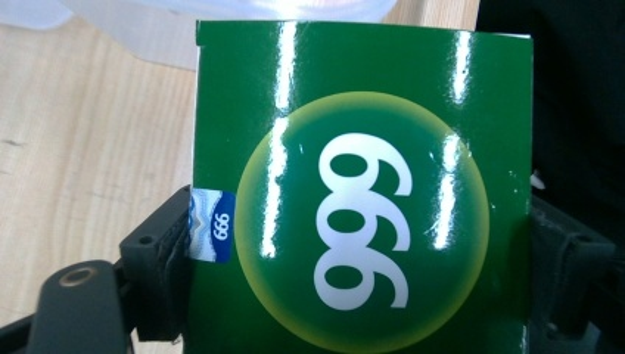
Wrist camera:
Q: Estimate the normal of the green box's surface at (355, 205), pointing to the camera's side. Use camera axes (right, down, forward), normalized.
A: [-0.02, -0.02, -1.00]
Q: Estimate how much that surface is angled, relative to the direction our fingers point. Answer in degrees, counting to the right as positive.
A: -1
